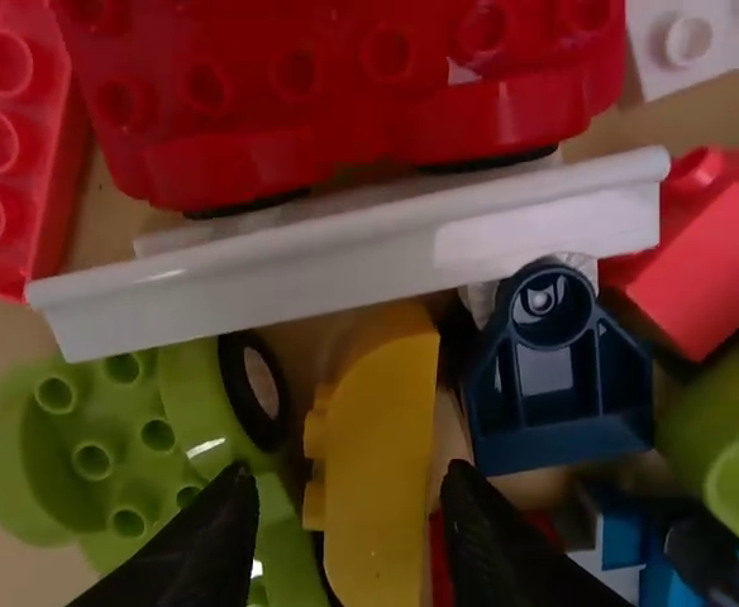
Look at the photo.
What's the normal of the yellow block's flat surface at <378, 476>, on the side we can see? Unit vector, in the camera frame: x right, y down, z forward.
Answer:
x=-0.04, y=0.21, z=-0.98
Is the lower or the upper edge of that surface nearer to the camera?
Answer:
the upper edge
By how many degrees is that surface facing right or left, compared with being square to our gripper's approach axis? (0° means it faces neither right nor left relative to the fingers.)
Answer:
left by 5 deg
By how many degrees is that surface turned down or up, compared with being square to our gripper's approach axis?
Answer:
up by 13 deg
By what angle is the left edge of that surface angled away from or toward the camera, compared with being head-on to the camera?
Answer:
away from the camera by 2 deg
